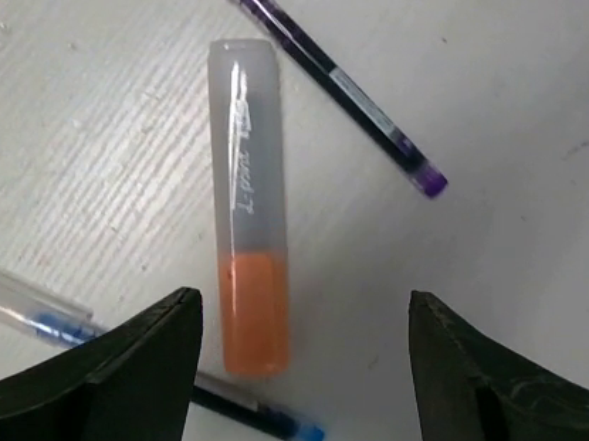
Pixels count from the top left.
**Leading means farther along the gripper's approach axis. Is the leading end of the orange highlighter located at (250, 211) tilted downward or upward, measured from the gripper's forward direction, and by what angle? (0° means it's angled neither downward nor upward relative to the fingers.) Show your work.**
Ends: upper (245, 40); lower (255, 376)
Axis, lower to upper (right, down, forward): [-0.03, -1.00, 0.01]
Fingers: [0.04, -0.75, 0.66]
Result: 41 deg upward

